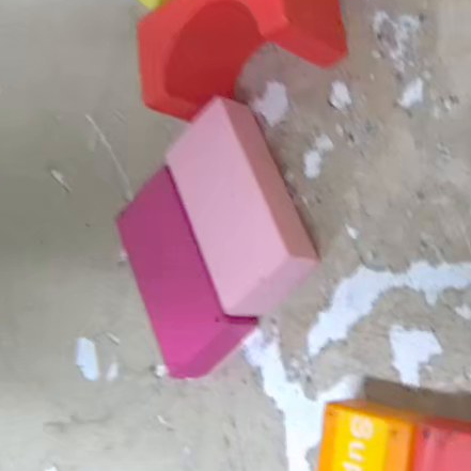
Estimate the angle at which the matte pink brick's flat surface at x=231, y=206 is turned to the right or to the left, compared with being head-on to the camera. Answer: 45 degrees left
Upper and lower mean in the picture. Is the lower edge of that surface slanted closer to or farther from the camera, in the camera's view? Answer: closer
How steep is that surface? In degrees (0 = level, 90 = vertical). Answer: 0 degrees
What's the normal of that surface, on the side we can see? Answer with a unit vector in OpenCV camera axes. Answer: (-0.69, -0.12, -0.71)
